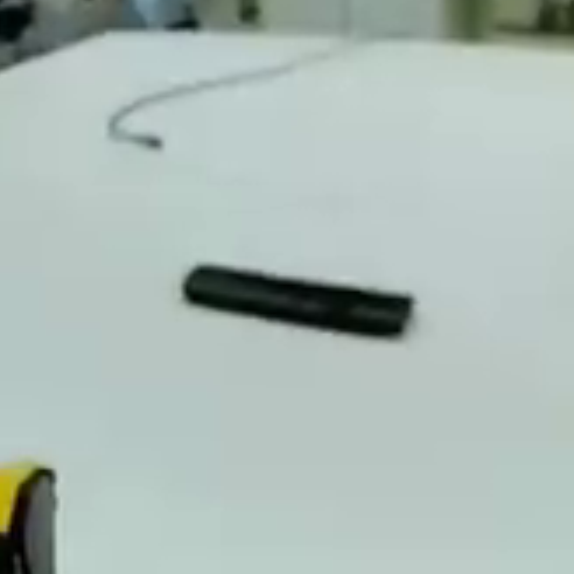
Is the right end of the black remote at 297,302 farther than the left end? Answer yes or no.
No.
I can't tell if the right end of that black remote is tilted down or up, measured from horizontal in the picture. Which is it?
Down.
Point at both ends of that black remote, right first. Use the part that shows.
410,318 and 184,282
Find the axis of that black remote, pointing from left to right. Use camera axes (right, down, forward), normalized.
(0.92, 0.14, -0.38)
